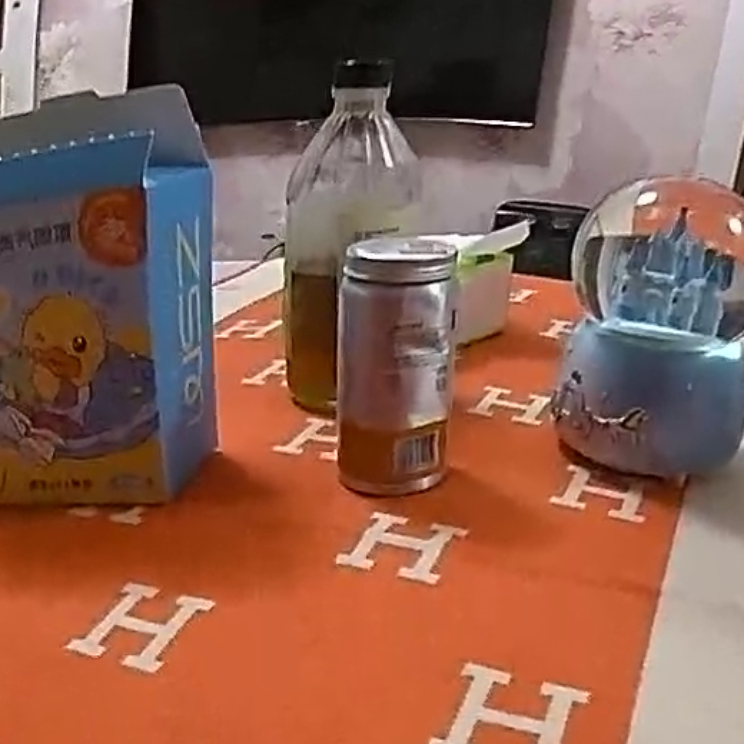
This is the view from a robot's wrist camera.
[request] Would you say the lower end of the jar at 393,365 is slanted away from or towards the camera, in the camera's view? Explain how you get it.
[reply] Ends: lower 385,495; upper 404,236
Axis, upper to lower (right, down, forward): [-0.03, 0.96, 0.27]
Result: Away
